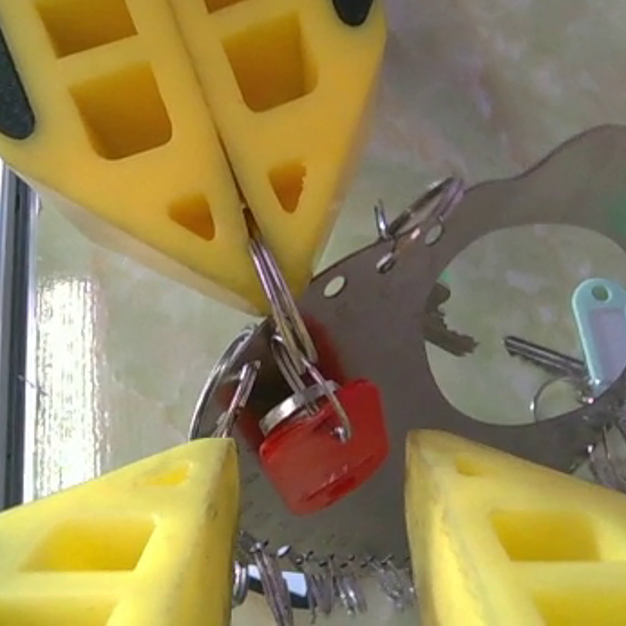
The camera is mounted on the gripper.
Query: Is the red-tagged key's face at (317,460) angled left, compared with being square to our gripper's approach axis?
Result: No
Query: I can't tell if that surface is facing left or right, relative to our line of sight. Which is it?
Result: Right
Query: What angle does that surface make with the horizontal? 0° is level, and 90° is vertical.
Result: 55 degrees
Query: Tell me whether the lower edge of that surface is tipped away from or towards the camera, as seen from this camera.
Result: Away
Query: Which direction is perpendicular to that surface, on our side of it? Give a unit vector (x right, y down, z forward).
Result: [0.35, 0.49, -0.80]
